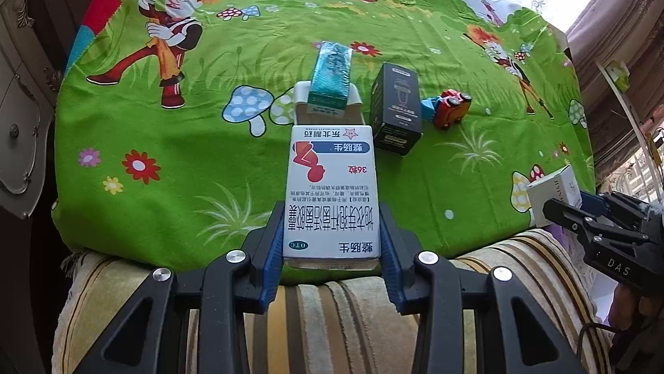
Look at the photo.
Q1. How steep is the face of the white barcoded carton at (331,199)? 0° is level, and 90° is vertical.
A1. 8°

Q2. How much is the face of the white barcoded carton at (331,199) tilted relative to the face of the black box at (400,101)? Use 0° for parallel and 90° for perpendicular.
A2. 9°

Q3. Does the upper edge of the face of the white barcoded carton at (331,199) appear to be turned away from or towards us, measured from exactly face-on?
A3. away from us

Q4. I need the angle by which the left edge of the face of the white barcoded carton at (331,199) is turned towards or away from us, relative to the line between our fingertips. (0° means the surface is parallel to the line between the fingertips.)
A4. towards us by 2°

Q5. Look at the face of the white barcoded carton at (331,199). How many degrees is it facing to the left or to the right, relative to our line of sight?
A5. to the right by 3°

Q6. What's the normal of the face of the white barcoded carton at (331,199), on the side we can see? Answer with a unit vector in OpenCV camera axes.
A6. [0.06, -0.37, -0.93]

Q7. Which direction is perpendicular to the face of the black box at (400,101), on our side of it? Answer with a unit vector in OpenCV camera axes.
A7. [0.21, -0.36, -0.91]

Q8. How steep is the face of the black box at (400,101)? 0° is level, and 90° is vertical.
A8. 1°

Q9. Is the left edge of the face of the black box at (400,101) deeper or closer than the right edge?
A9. closer

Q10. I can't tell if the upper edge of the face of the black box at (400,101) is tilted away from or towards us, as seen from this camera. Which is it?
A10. away from us

